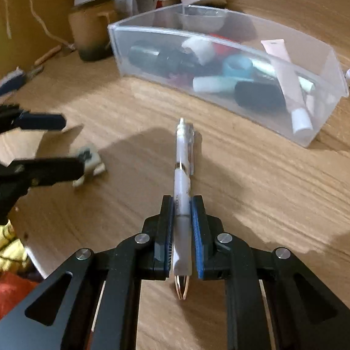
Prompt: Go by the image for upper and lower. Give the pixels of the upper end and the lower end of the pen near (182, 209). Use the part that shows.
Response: (184, 118) and (180, 299)

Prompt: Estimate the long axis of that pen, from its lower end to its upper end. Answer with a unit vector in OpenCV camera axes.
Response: x=0.04, y=-0.85, z=0.53

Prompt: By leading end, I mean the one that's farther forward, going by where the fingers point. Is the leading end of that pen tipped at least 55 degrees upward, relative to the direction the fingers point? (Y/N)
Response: N

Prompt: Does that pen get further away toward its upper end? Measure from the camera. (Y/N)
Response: Y

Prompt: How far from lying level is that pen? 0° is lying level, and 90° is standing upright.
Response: 2 degrees

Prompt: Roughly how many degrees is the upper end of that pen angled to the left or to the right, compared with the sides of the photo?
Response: To the right by 1 degree

